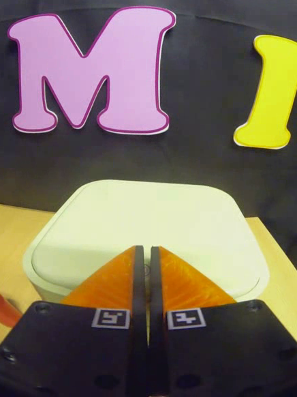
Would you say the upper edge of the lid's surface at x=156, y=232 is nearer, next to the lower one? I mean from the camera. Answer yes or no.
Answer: No
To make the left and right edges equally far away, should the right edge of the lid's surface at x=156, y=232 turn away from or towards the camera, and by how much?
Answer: Turn it towards the camera by 6 degrees
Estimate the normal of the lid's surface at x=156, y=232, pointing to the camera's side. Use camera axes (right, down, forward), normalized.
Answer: x=0.05, y=-0.85, z=-0.52
